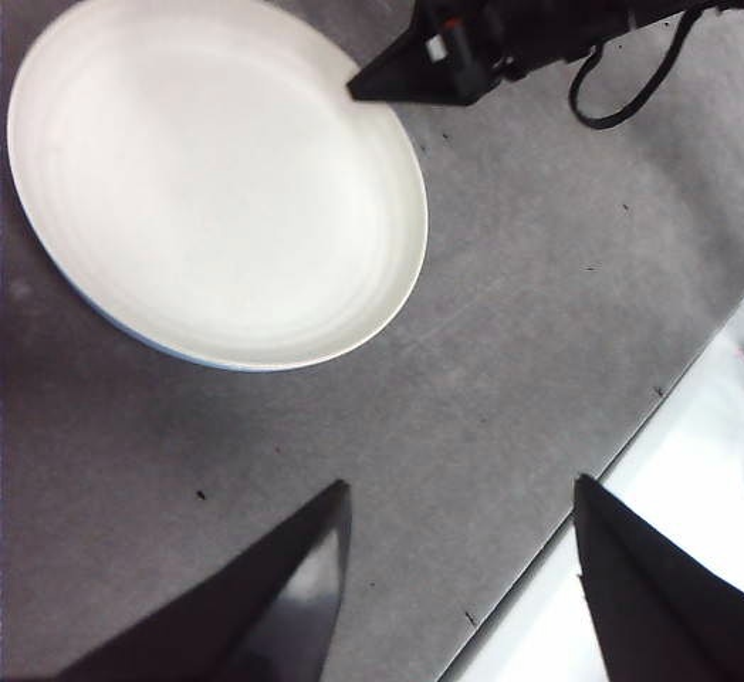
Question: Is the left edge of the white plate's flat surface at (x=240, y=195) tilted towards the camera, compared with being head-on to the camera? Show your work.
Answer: Normal (right, down, forward): [0.39, -0.22, -0.89]
Result: Yes.

